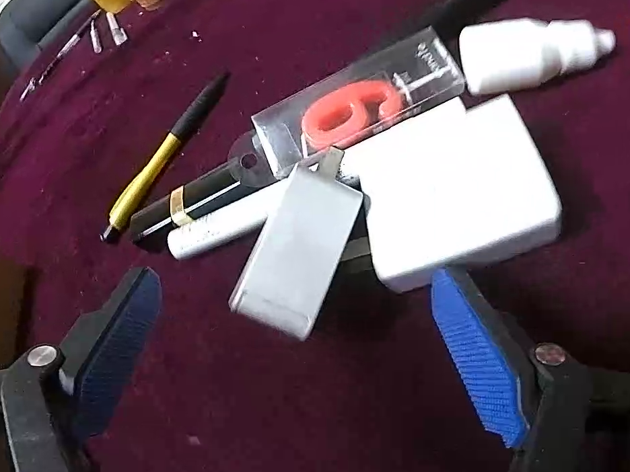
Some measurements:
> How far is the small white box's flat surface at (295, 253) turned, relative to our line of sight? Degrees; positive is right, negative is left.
6
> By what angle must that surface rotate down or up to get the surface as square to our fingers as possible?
Turn it down by 30°
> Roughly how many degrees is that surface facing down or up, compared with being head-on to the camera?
Up by 2°
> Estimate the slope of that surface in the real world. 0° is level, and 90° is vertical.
40°
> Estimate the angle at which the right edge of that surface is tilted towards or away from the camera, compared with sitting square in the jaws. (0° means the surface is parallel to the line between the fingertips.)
Away by 6°
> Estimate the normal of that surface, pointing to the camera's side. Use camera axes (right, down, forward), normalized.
x=0.15, y=-0.08, z=-0.98
